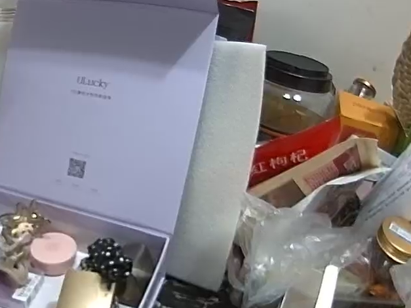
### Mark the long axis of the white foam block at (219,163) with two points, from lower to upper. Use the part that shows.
(189,284) and (243,41)

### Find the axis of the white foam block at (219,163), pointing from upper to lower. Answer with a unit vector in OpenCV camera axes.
[-0.21, 0.97, 0.15]

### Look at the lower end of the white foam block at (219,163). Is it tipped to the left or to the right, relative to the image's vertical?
left

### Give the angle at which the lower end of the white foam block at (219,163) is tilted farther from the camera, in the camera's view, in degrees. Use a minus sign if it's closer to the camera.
11

